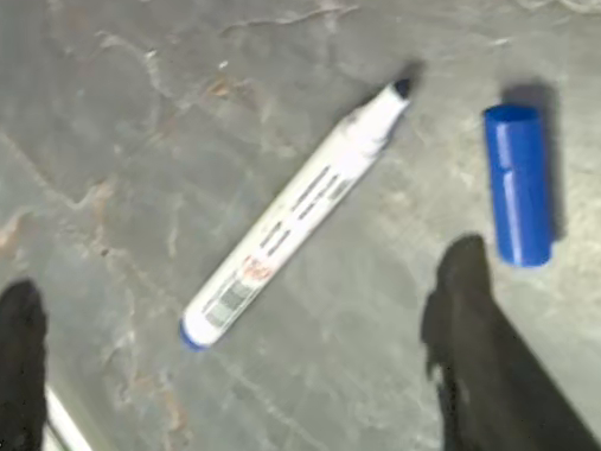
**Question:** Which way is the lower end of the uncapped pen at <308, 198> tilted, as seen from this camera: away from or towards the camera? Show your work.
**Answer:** Ends: lower <187, 343>; upper <420, 64>
Axis, upper to lower (right, down, forward): x=-0.53, y=0.54, z=0.66
Result: away from the camera

